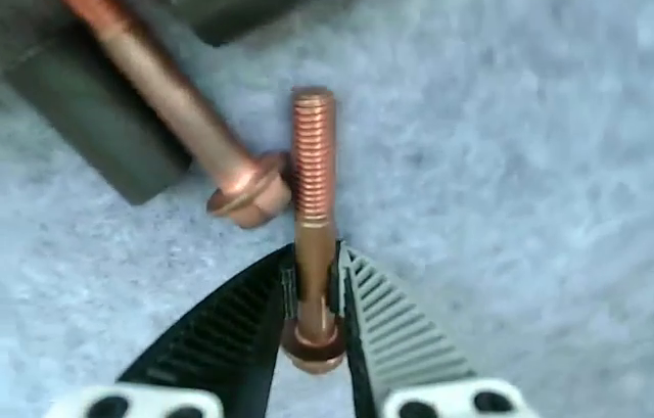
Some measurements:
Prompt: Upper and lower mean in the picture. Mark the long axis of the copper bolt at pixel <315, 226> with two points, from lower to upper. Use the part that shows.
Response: <315, 373> and <315, 87>

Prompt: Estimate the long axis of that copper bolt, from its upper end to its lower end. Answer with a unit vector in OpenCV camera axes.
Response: x=-0.01, y=0.83, z=0.56

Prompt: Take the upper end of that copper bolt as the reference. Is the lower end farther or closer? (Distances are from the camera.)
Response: Farther.

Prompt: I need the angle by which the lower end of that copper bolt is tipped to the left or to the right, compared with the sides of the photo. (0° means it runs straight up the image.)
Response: 0°.

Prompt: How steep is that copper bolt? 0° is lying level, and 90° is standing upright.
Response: 2°.

